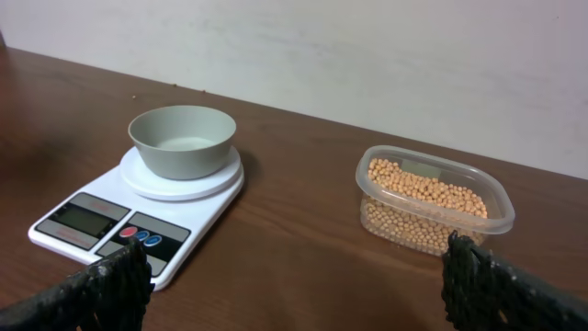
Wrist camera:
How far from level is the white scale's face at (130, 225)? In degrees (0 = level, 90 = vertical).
6°.

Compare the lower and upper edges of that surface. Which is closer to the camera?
Lower.

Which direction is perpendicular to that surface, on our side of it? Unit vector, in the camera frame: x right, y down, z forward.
[0.07, -0.79, -0.61]

